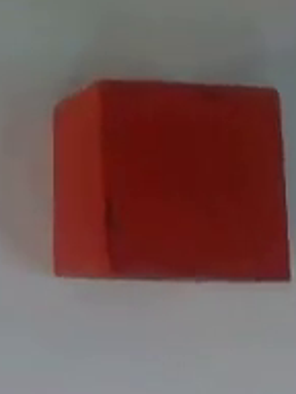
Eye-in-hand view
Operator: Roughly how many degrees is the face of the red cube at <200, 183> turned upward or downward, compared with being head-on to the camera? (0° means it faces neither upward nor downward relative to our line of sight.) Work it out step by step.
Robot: Normal (right, down, forward): [0.30, -0.13, -0.95]
Result: 9° up
